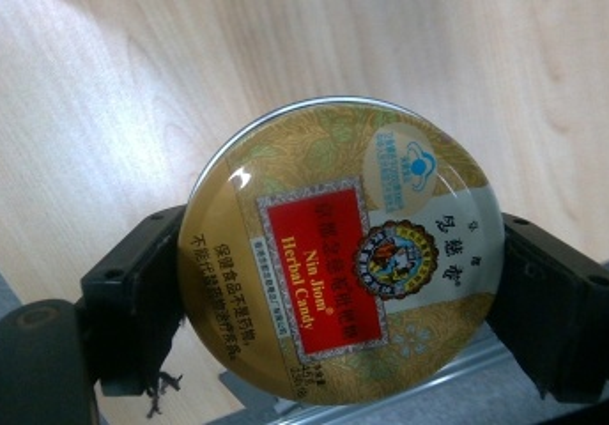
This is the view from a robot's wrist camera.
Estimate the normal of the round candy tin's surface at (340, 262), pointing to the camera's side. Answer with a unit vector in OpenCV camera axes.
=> (0.04, 0.25, -0.97)
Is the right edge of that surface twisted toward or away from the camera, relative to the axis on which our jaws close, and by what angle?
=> Away from the camera by 1°.
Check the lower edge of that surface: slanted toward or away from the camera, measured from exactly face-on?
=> Away from the camera.
